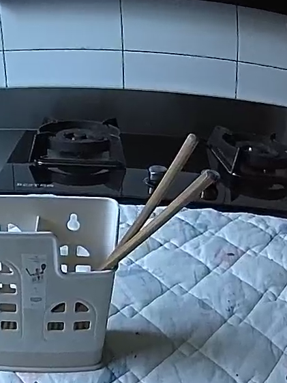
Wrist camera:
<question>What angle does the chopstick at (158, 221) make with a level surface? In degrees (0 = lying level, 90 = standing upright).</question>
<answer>52 deg</answer>
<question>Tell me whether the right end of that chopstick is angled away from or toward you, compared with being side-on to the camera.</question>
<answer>Toward me</answer>
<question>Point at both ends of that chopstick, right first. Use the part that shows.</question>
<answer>(215, 171) and (100, 269)</answer>
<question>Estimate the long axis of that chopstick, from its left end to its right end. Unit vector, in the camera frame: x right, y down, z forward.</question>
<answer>x=0.60, y=-0.56, z=-0.58</answer>
